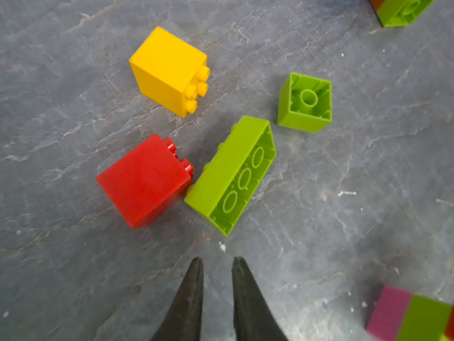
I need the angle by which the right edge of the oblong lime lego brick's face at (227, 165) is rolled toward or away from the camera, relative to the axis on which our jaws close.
Toward the camera by 20°
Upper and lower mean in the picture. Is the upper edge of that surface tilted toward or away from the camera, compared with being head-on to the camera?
Away from the camera
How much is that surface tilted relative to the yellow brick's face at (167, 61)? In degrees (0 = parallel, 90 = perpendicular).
34°
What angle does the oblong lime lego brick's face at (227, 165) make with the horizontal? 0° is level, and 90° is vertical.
33°
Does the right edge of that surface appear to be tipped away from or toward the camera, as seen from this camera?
Toward the camera
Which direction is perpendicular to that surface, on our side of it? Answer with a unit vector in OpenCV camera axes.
x=-0.30, y=-0.53, z=-0.79
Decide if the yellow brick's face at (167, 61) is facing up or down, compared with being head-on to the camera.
Up
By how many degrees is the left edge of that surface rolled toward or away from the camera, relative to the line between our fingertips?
Toward the camera by 7°
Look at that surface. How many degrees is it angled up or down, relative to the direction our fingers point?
Up by 42°
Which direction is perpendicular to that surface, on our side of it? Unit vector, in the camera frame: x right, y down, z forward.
x=0.16, y=-0.22, z=-0.96
